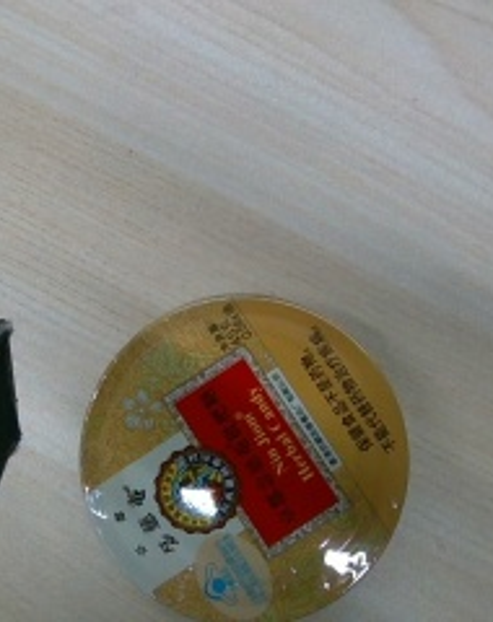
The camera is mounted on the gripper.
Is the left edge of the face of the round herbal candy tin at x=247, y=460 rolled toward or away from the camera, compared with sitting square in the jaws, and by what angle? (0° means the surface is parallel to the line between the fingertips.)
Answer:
2° away
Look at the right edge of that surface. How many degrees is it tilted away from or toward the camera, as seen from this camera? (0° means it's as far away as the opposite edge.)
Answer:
2° away
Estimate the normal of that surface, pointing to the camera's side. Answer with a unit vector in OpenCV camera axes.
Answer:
x=0.03, y=-0.06, z=-1.00
